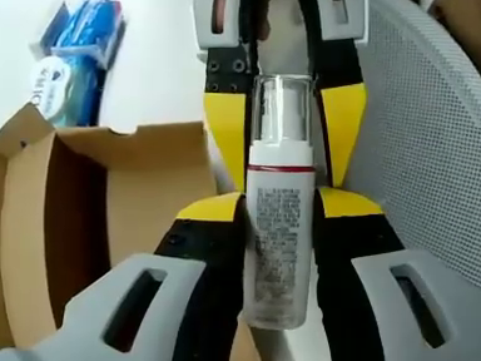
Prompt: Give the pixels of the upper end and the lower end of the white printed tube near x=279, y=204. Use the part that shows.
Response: x=282, y=75 and x=274, y=329

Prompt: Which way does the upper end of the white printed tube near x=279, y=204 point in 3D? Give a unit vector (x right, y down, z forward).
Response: x=0.05, y=-1.00, z=-0.06

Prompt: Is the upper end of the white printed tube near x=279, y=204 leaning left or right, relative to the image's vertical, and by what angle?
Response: 2 deg right.

